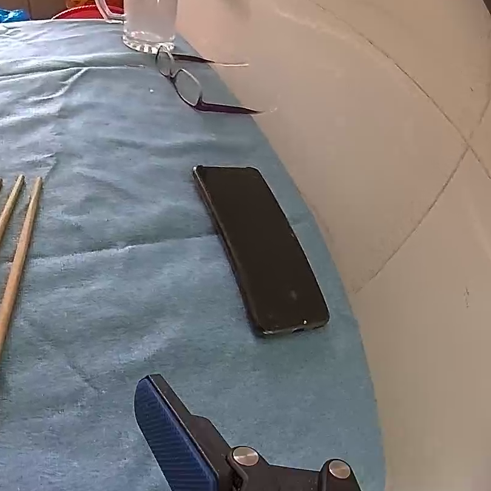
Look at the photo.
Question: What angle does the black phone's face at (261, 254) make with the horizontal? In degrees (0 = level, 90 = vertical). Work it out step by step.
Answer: Normal (right, down, forward): (0.39, -0.61, -0.69)
Up: (0.40, -0.60, -0.69)
Result: 1°

